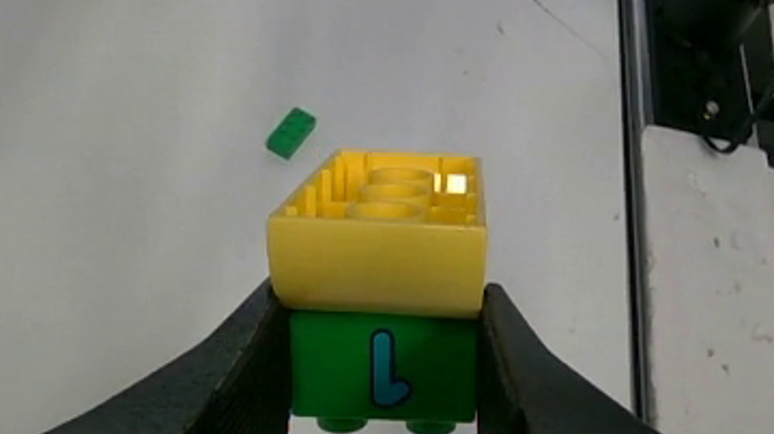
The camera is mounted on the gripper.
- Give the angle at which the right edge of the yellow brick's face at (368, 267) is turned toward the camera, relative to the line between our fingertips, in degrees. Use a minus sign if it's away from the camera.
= 0
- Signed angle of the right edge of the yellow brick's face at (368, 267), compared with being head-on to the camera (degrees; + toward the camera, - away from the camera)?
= 5
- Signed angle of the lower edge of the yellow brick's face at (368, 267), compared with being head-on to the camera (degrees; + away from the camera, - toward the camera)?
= 30
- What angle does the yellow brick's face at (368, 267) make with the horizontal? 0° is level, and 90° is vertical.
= 59°
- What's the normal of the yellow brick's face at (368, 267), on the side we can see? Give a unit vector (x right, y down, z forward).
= [-0.05, 0.45, -0.89]
